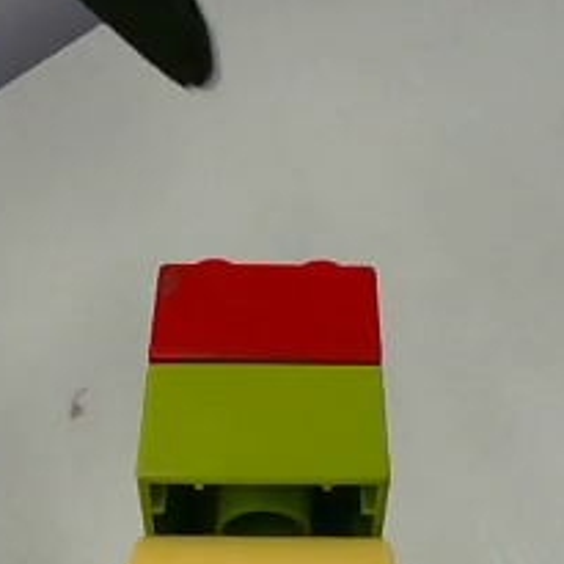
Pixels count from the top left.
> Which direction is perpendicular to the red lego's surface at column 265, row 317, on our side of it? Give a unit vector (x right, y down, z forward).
(0.02, -0.72, -0.69)
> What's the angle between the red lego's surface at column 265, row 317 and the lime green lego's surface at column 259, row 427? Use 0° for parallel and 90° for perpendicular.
2 degrees
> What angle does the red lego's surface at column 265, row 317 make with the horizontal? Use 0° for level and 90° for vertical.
25 degrees
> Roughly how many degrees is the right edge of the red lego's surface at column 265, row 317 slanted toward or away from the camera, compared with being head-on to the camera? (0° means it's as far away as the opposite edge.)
away by 1 degree
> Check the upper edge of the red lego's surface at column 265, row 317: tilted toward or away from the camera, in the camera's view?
away
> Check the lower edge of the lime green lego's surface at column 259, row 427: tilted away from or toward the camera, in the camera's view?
toward
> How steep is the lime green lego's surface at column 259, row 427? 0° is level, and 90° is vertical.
25 degrees
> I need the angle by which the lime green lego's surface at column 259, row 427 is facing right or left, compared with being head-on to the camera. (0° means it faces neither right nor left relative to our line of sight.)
0 degrees
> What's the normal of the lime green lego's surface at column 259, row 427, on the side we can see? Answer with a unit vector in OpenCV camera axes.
(0.02, -0.69, -0.72)
